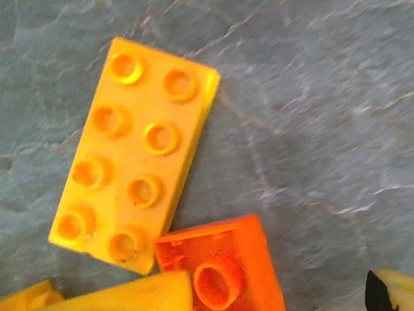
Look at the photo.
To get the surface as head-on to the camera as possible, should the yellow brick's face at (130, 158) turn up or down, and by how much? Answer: 0°
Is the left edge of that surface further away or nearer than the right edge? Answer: Further away
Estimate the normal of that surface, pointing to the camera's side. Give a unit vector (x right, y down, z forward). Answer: (-0.15, -0.01, -0.99)
